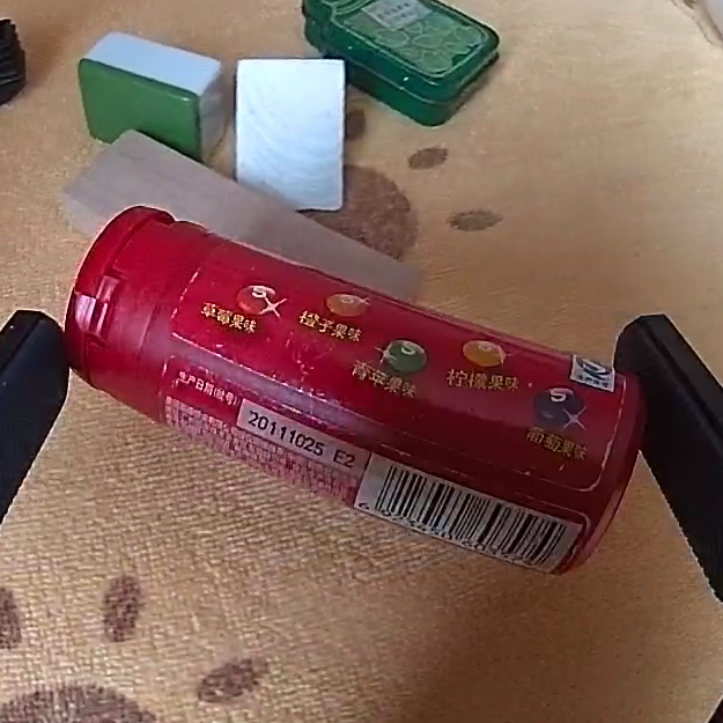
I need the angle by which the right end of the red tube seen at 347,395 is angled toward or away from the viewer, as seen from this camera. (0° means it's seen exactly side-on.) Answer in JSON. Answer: {"direction": "toward", "degrees": 9}
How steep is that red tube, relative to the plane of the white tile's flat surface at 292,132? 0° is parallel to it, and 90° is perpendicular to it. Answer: 22 degrees.
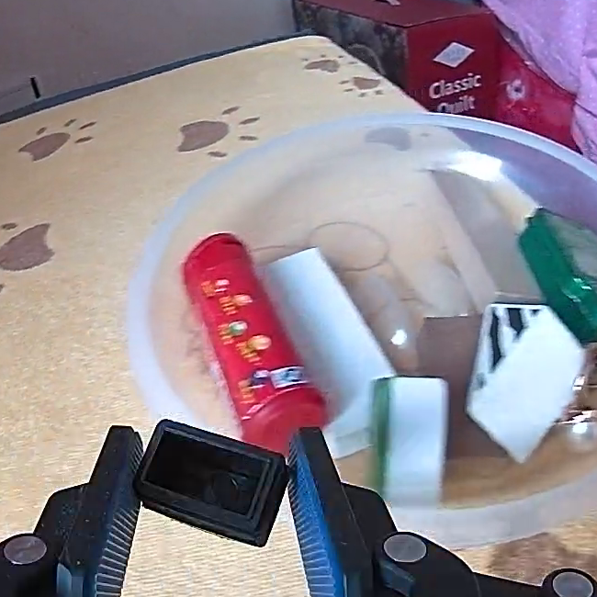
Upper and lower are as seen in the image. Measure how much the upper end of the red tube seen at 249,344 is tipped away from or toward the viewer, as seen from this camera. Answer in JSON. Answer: {"direction": "away", "degrees": 42}
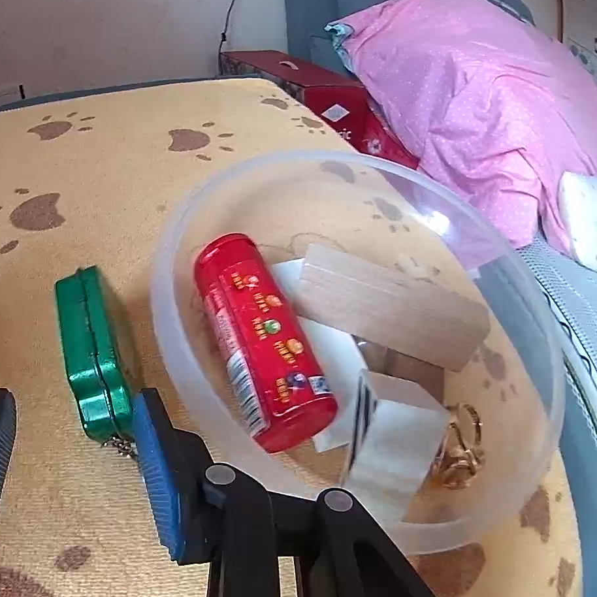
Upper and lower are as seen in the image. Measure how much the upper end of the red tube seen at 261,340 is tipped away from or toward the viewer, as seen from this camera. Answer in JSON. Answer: {"direction": "away", "degrees": 32}
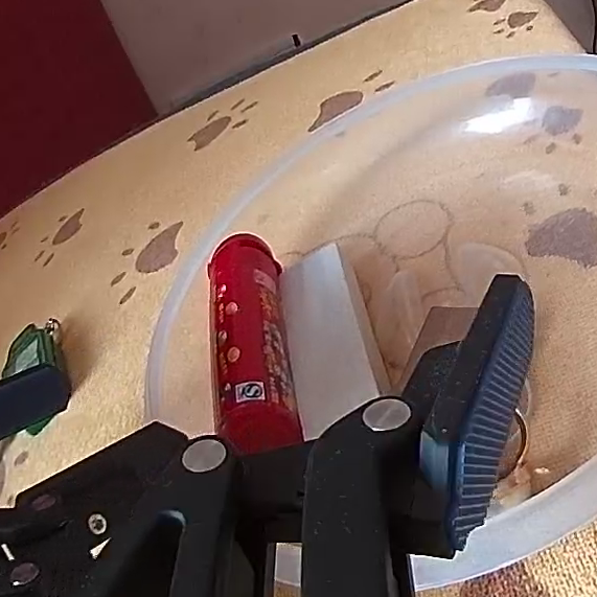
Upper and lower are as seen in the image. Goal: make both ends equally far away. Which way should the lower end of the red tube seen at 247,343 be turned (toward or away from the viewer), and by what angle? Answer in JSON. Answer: {"turn": "away", "degrees": 46}
